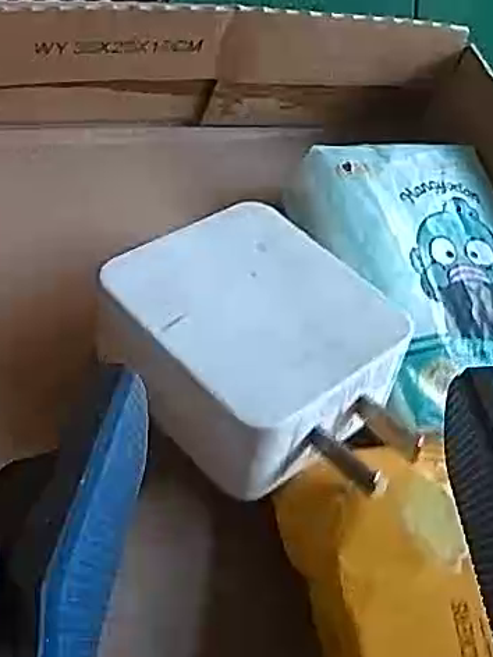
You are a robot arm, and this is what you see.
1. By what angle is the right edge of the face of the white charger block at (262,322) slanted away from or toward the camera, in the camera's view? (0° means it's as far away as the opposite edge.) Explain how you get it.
Normal (right, down, forward): [0.16, -0.56, -0.81]
Result: away from the camera by 12°
